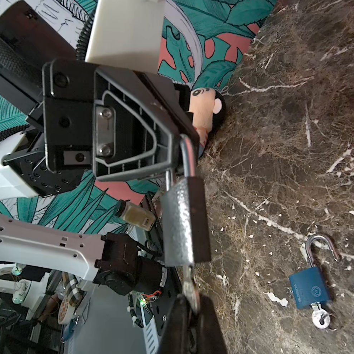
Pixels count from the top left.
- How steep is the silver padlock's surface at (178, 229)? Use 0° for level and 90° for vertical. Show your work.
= Normal (right, down, forward): (-0.85, -0.04, -0.53)
Up: (-0.78, -0.43, -0.45)
Result: 23°
